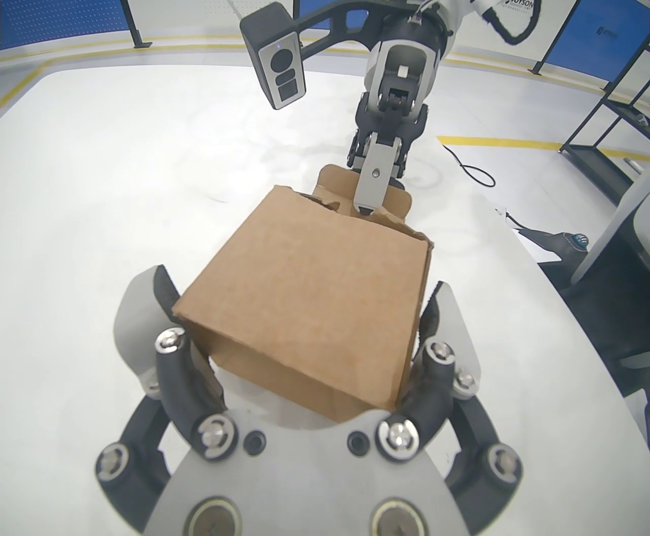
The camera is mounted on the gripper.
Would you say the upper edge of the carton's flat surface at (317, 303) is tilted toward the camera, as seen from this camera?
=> Nope
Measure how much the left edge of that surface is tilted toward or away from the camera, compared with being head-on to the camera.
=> Toward the camera by 8 degrees
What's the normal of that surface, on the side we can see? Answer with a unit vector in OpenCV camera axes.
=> (0.15, -0.54, -0.83)
